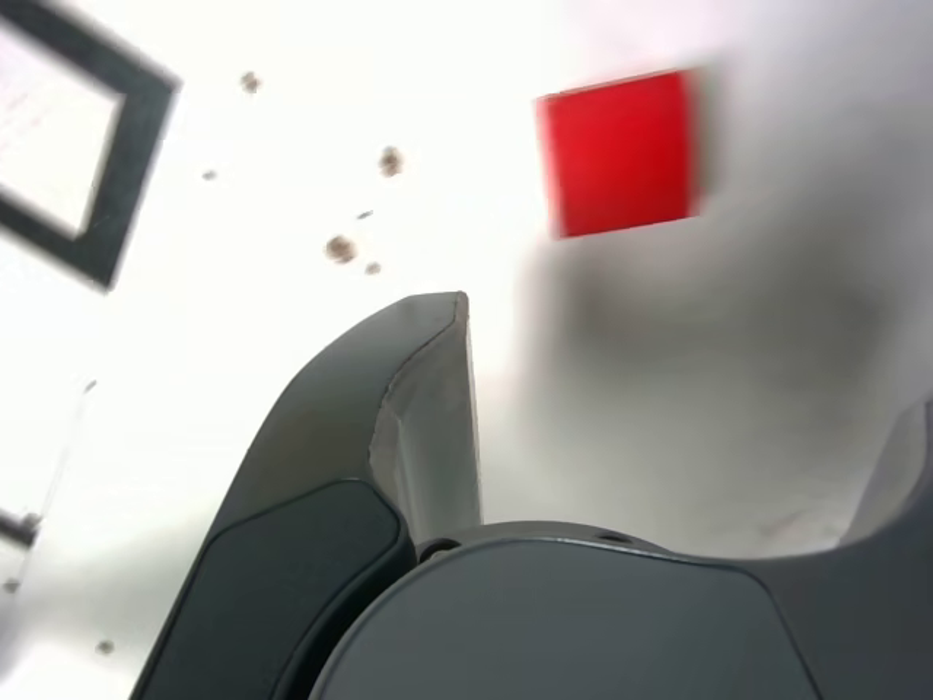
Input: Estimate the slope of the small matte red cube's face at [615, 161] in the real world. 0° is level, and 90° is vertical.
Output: 2 degrees.
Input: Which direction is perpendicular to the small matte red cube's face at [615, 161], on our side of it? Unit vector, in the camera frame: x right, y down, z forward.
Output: x=-0.09, y=0.41, z=-0.91
